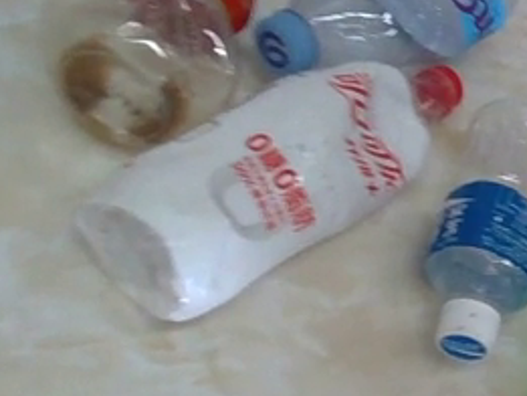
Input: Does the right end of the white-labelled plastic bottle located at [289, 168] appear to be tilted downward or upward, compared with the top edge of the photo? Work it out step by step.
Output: Ends: right [454, 71]; left [108, 275]
Result: up
